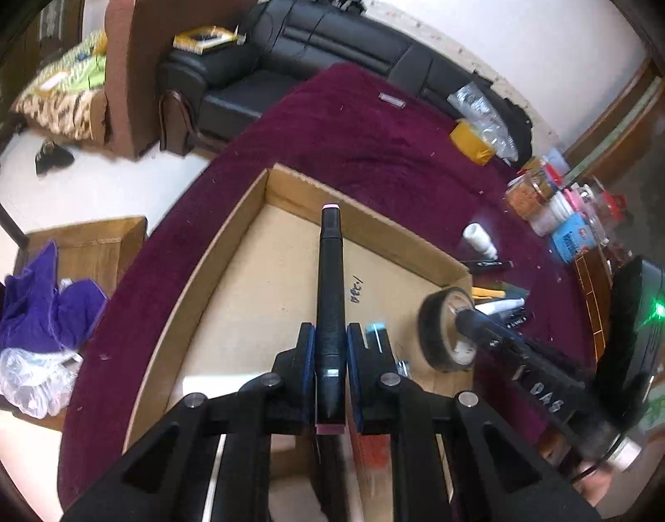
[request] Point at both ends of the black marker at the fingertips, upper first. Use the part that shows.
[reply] [330, 204] and [330, 433]
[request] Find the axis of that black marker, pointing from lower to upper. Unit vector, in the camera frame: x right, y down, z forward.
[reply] (0.00, -0.82, 0.57)
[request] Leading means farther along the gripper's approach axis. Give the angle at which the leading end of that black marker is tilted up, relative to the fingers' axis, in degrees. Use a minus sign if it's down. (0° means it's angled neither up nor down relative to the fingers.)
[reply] 40
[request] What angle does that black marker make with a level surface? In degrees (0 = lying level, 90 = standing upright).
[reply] 6°.
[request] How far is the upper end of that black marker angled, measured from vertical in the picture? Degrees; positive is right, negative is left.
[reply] 0
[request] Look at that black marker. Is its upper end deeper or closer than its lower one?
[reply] Deeper.
